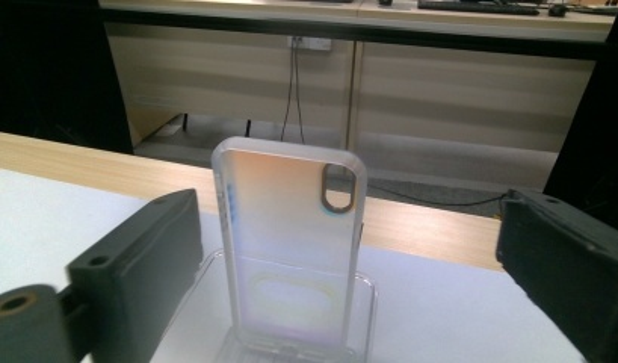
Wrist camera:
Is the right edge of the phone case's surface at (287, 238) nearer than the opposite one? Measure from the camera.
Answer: Yes.
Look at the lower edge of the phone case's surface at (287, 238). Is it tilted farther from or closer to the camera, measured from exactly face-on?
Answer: Farther.
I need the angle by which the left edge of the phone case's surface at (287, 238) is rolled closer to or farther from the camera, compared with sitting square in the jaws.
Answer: Farther by 11 deg.
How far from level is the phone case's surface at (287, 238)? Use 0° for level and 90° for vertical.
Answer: 88 deg.
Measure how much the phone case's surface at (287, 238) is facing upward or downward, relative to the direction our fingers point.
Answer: Down by 15 deg.
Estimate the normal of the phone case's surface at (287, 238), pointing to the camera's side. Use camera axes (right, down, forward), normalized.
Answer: [-0.21, 0.53, -0.82]
